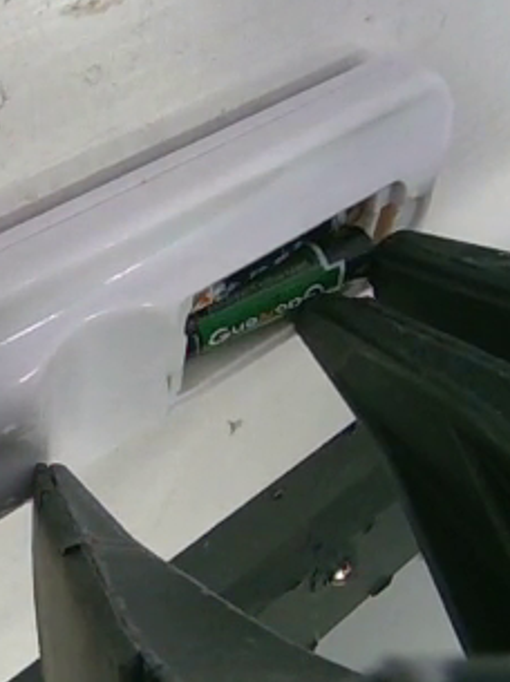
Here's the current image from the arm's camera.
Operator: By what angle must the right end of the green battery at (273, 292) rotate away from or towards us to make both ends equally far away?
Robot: turn it towards us by 35 degrees
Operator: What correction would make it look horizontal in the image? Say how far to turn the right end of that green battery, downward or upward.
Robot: turn it down by 32 degrees
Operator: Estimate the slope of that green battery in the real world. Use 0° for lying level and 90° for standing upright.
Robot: 3 degrees
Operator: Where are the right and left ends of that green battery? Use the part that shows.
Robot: (365, 235) and (186, 346)
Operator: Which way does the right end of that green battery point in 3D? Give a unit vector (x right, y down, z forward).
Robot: (0.70, -0.46, 0.54)
